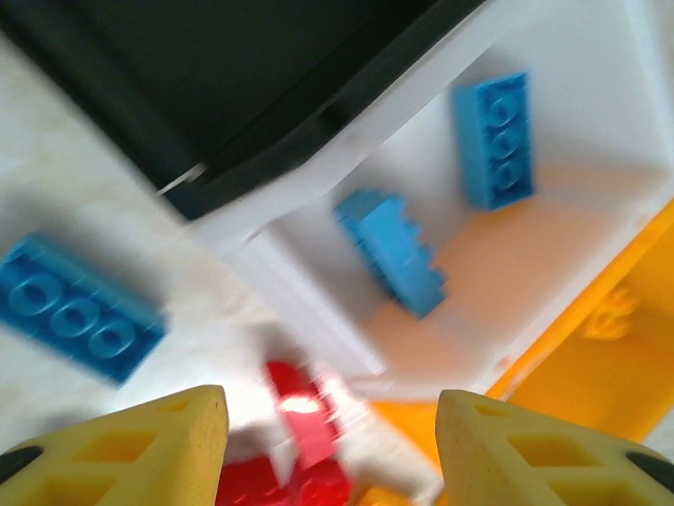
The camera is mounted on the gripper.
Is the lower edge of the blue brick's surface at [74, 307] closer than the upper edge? no
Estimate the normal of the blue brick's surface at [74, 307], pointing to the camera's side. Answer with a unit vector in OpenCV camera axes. [0.39, 0.23, -0.89]
